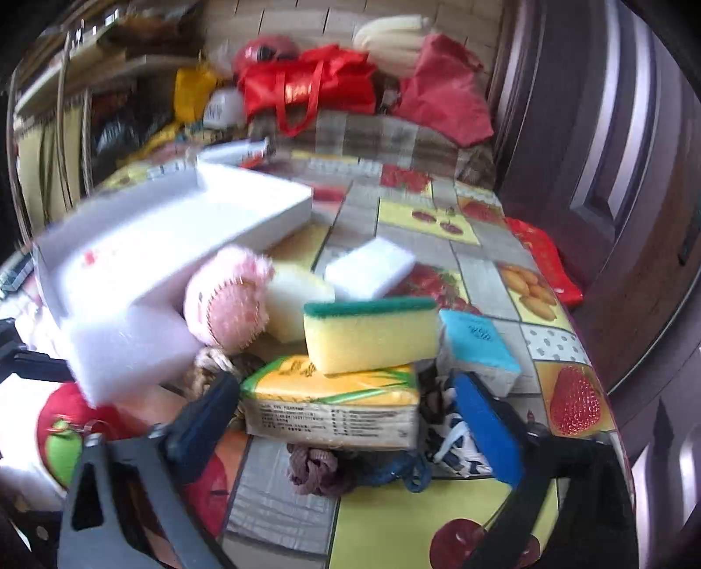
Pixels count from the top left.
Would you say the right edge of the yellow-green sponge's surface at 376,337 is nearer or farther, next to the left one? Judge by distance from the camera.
farther
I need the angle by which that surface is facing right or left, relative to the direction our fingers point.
right by 8 degrees
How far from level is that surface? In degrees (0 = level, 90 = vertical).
47 degrees
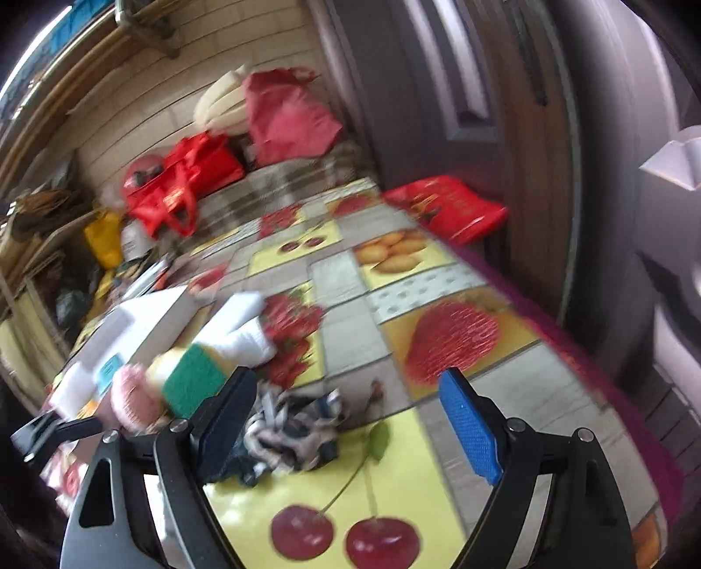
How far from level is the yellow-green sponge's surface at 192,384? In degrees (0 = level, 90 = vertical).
41 degrees
